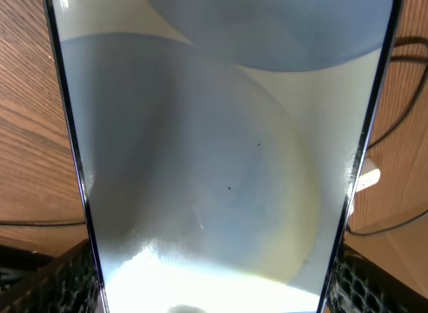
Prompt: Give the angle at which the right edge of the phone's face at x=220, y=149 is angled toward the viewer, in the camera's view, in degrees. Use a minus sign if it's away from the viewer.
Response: 1

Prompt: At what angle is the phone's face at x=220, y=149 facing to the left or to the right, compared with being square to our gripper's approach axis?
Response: 1 degree to the left

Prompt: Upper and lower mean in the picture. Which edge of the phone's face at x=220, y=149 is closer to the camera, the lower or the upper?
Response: the upper edge

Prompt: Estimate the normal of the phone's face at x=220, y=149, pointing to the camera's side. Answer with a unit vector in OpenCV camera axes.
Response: x=-0.04, y=0.37, z=-0.93

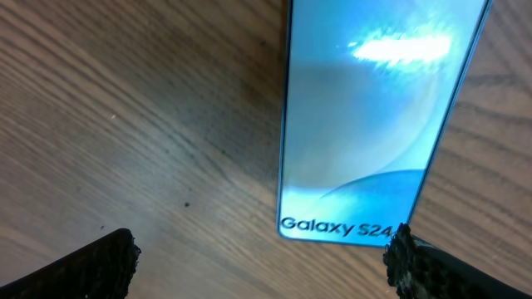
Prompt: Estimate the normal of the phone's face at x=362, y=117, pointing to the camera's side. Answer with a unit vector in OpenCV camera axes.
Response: x=-0.12, y=0.47, z=-0.87

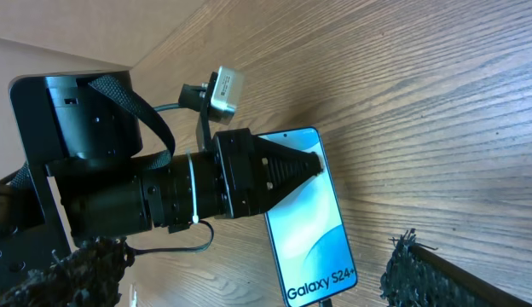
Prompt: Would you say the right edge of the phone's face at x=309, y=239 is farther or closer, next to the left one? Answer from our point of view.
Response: farther

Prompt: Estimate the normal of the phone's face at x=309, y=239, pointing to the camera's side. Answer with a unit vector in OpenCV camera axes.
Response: x=0.22, y=-0.24, z=-0.95

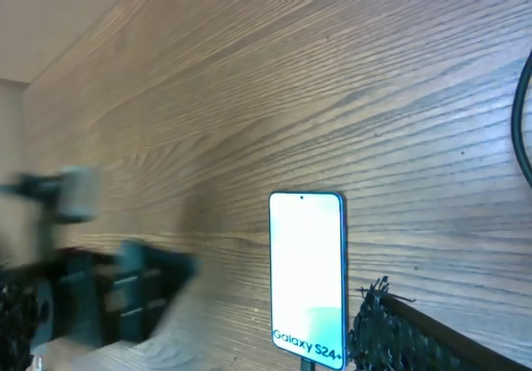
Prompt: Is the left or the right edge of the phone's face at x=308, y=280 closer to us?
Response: the right edge

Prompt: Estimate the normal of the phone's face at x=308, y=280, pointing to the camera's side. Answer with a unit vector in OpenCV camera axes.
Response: x=-0.58, y=0.04, z=-0.81

